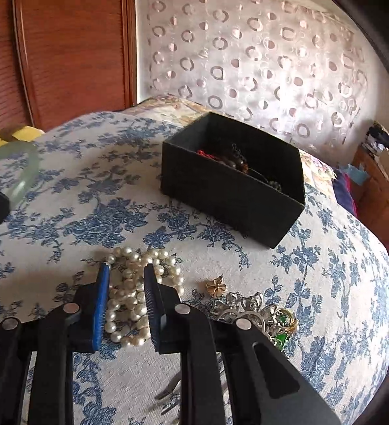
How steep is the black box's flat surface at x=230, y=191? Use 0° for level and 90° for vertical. 89°
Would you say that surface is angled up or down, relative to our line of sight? Down
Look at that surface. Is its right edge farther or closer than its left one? Closer
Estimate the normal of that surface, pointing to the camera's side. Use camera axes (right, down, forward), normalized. [-0.42, 0.59, -0.69]
